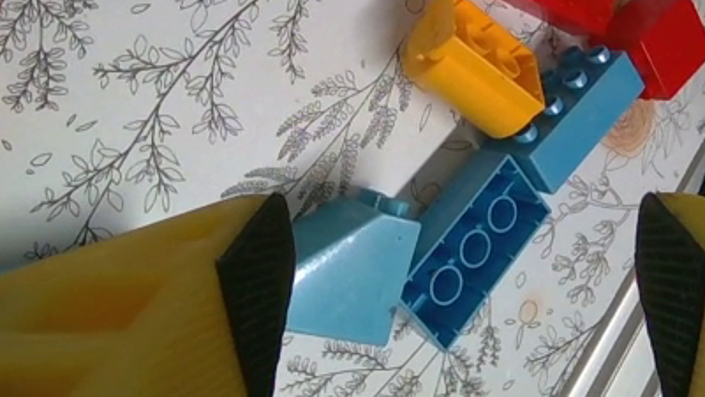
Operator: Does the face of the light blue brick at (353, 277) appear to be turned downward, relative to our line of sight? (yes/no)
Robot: Yes.
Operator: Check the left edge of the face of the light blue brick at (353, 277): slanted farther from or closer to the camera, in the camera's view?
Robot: Closer to the camera.
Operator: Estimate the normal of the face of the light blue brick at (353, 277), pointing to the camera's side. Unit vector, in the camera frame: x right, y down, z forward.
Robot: x=0.41, y=0.20, z=-0.89
